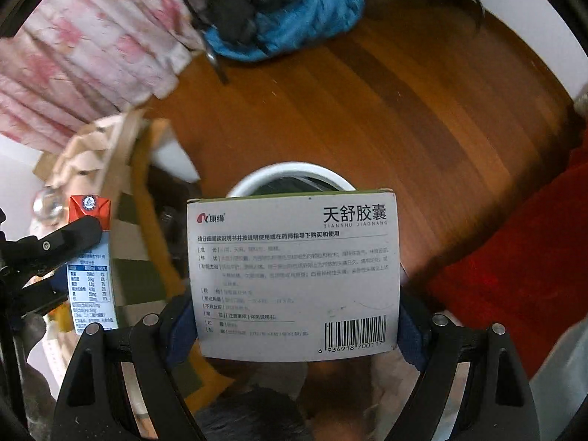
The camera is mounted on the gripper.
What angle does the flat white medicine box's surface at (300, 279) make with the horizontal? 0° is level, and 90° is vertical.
11°

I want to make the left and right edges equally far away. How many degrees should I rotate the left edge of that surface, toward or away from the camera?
Turn it toward the camera by 1°

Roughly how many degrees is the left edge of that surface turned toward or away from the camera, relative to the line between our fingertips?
Away from the camera by 3°

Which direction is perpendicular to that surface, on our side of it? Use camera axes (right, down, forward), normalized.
(-0.05, -0.08, -1.00)

